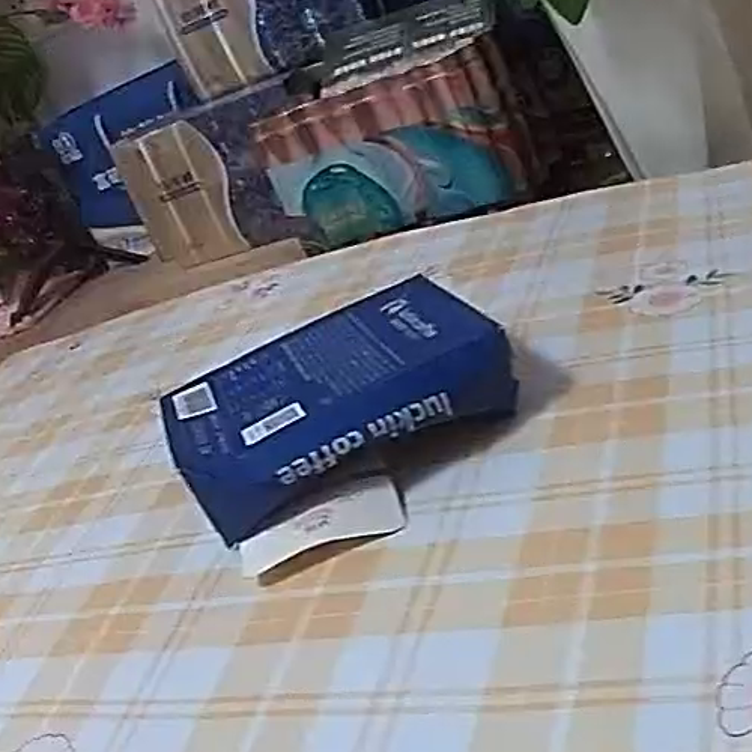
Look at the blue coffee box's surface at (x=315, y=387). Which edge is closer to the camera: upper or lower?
lower
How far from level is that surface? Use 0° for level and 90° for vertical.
2°
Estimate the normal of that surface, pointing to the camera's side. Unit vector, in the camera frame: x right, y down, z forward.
x=-0.36, y=-0.84, z=-0.42
